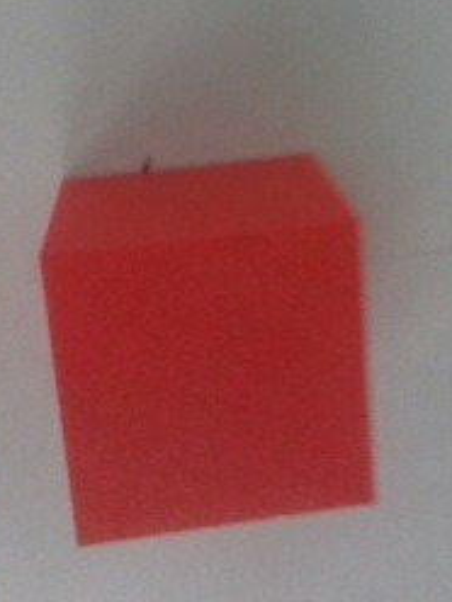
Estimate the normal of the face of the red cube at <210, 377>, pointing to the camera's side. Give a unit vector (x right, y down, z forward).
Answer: x=0.14, y=0.23, z=-0.96
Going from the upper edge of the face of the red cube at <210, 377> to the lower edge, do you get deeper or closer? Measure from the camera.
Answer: deeper
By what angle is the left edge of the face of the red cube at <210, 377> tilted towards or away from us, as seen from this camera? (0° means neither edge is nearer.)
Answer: 8 degrees towards
